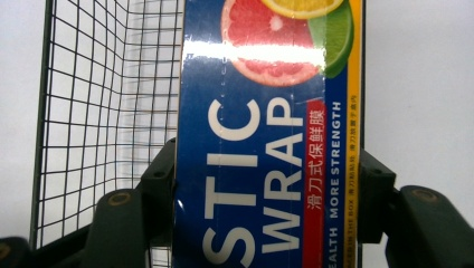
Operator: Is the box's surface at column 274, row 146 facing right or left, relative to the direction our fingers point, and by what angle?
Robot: Left by 1°.
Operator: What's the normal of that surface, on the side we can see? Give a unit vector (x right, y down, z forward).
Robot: [0.00, 0.00, -1.00]
